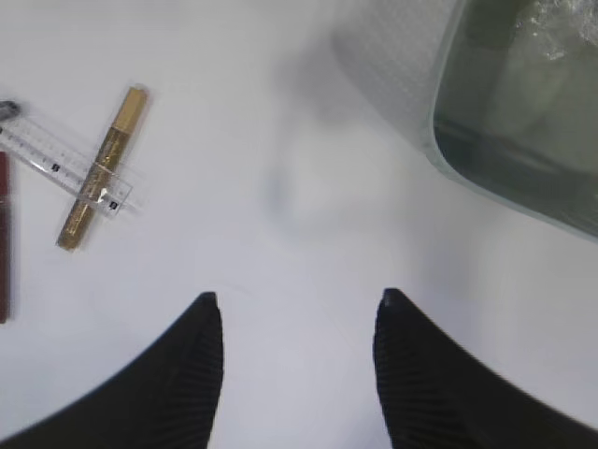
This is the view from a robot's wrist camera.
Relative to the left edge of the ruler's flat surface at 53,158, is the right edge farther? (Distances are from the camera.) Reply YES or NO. NO
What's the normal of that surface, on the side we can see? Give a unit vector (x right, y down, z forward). [-0.08, 0.09, -0.99]
